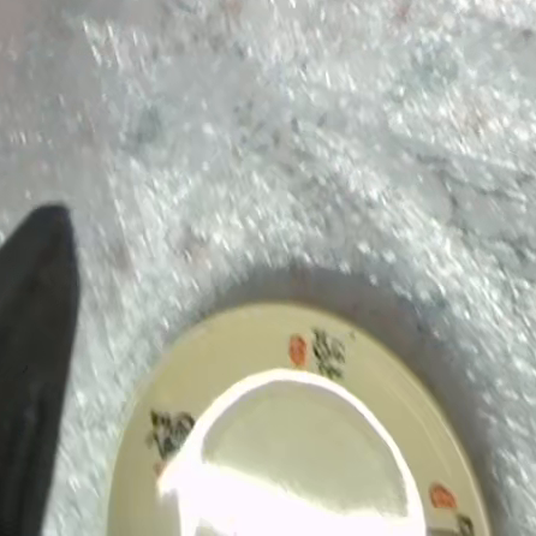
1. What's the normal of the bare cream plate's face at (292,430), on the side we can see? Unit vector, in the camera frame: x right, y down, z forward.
[-0.37, 0.26, -0.89]
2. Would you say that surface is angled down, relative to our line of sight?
yes
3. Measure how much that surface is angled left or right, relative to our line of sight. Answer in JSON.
{"direction": "left", "degrees": 21}
